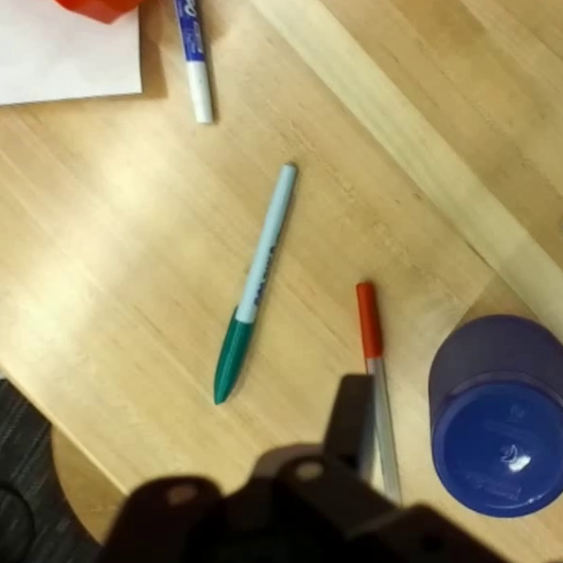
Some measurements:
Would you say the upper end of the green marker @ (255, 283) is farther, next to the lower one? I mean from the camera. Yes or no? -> no
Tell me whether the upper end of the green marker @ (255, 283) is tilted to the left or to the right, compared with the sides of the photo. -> right
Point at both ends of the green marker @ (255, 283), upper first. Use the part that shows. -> (292, 163) and (217, 404)
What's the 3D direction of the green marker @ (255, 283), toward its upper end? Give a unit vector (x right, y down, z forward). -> x=0.30, y=-0.93, z=-0.20
